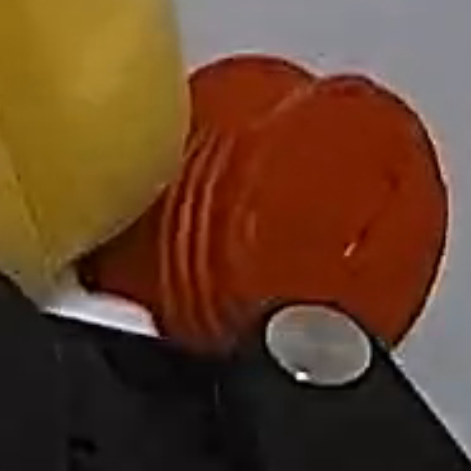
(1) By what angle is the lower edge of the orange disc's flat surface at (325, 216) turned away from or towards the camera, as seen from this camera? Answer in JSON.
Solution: {"direction": "none", "degrees": 0}
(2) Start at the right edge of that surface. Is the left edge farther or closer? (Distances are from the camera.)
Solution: Closer
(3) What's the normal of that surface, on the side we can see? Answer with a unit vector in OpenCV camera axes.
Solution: (0.62, 0.01, -0.78)
